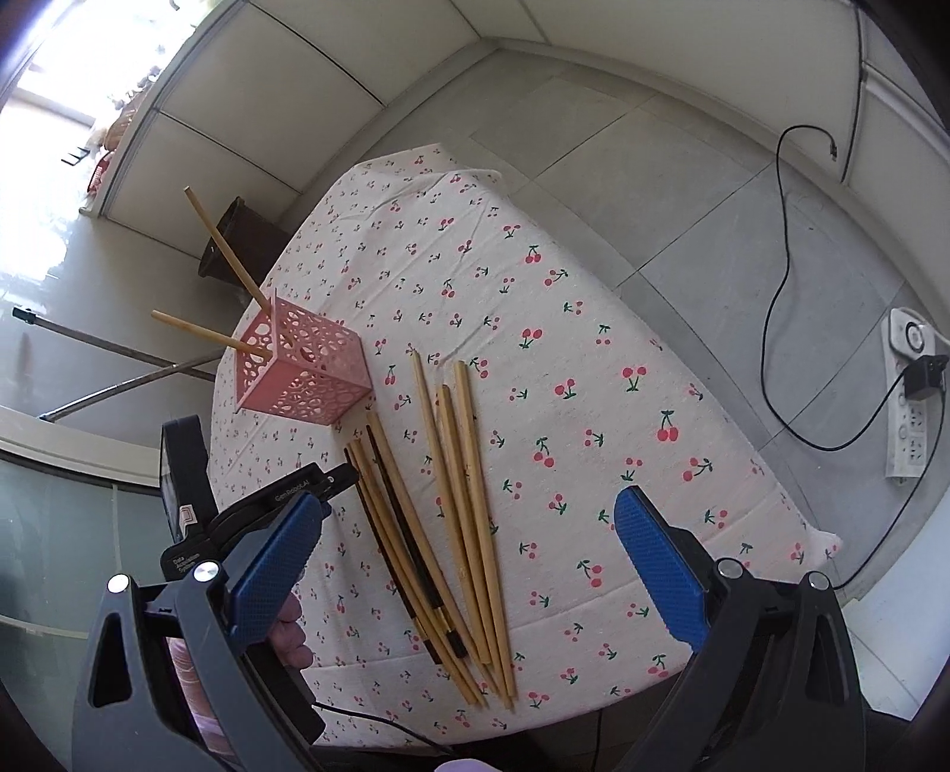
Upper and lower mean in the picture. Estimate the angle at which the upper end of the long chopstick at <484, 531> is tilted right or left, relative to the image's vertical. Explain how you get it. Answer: Ends: upper <457, 361>; lower <512, 698>
Result: Left by 9°.
